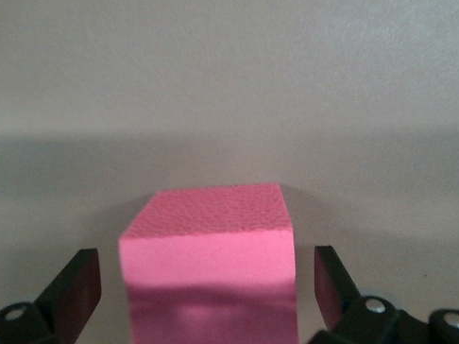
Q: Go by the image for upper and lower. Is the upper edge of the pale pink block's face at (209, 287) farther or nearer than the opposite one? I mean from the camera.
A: nearer
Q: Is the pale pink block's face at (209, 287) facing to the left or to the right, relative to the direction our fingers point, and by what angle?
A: 4° to the left
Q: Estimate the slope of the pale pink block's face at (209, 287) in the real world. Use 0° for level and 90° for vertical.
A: 1°
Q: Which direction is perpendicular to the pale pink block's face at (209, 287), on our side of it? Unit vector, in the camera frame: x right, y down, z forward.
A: (-0.07, 0.23, -0.97)
